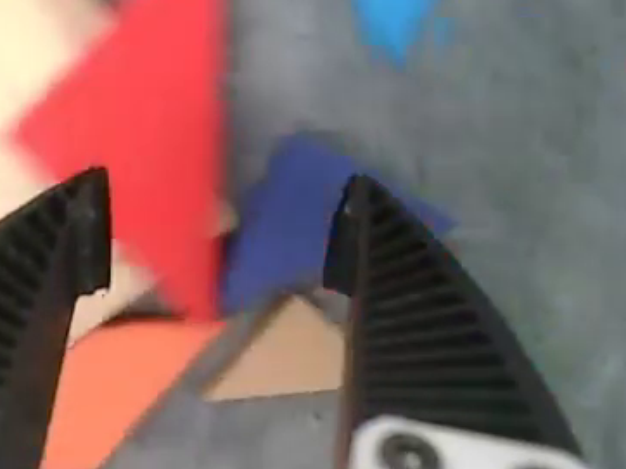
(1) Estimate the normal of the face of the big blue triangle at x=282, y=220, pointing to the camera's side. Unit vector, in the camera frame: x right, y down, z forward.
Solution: [0.26, 0.17, -0.95]
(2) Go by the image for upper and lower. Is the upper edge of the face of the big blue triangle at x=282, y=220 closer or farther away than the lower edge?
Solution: Closer.
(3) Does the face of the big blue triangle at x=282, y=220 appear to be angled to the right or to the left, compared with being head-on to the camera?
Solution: To the right.
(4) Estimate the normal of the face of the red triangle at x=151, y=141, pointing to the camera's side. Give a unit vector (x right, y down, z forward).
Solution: [0.31, 0.19, -0.93]
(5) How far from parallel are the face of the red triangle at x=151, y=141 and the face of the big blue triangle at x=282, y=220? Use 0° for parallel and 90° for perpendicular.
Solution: 3°.
